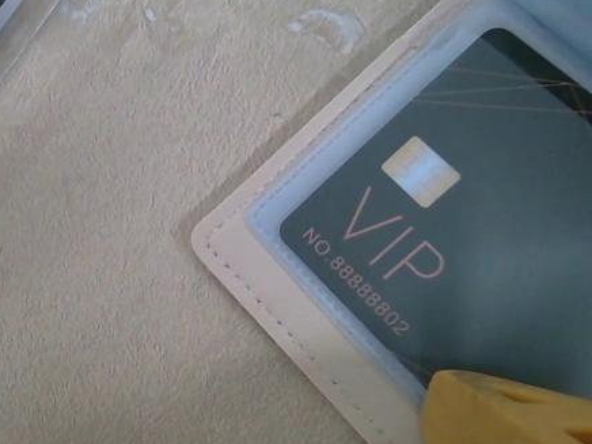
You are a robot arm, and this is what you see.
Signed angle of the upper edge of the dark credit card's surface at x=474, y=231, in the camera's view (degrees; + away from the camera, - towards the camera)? 7
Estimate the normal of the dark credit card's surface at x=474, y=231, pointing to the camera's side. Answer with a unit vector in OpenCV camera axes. x=-0.01, y=-0.14, z=-0.99
